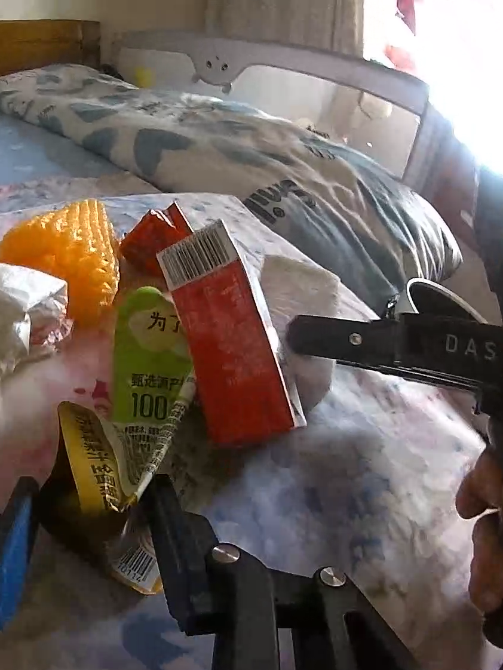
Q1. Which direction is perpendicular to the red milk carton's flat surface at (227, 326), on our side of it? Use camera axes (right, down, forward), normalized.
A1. [-0.12, -0.10, -0.99]

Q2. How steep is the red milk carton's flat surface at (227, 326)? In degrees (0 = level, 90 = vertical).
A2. 52°

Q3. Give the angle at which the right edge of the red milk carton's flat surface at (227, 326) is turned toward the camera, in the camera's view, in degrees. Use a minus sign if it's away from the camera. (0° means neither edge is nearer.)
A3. 11

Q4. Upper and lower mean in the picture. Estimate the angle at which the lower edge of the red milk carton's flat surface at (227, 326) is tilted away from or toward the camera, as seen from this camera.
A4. 7° toward

